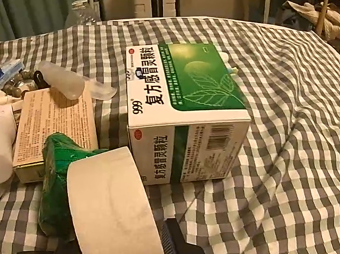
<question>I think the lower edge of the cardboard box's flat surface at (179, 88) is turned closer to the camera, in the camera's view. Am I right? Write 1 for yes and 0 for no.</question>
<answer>1</answer>
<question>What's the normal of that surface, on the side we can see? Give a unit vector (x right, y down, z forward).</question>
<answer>x=0.05, y=-0.63, z=-0.77</answer>
